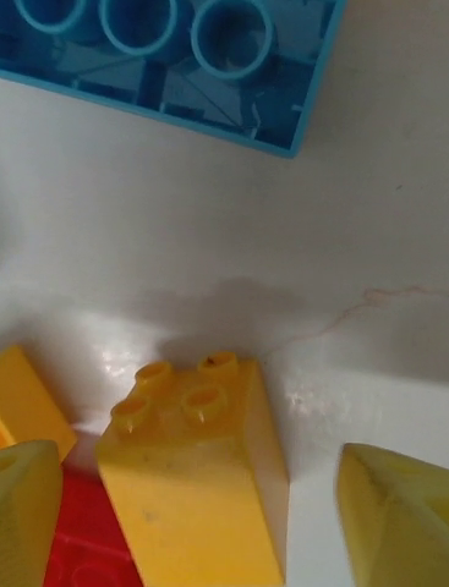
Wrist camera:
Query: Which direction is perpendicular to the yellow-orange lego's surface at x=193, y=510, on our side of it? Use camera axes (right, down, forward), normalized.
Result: [-0.14, 0.33, -0.93]
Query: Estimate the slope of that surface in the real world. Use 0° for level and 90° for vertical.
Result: 1 degree
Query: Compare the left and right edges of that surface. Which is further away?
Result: Left
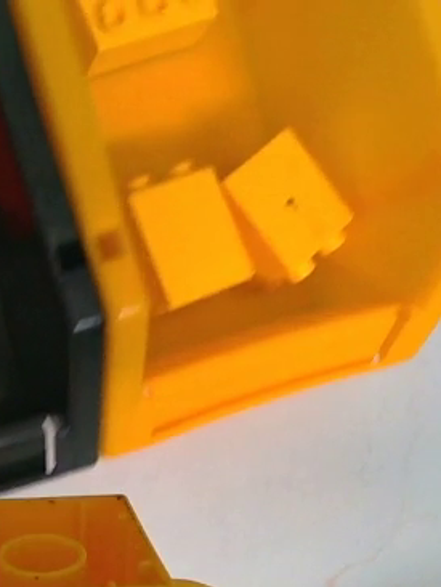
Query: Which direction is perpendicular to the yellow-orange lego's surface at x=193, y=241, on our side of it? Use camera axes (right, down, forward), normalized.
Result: [0.47, -0.18, -0.86]
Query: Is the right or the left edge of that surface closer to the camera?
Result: Left
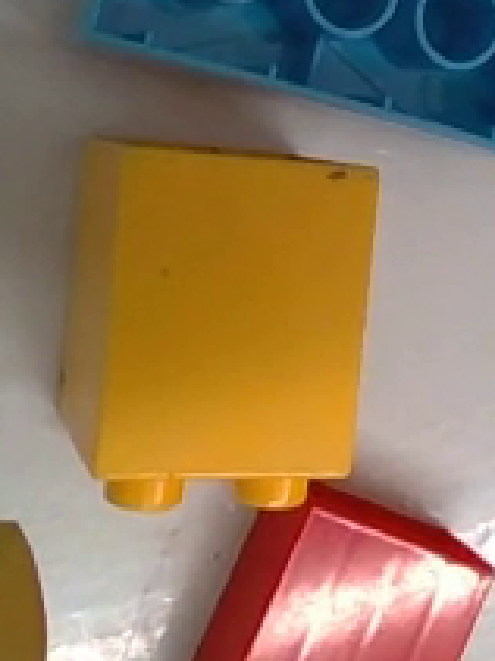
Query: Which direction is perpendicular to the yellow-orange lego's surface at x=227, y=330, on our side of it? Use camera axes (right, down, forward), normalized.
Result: [0.26, 0.19, -0.95]
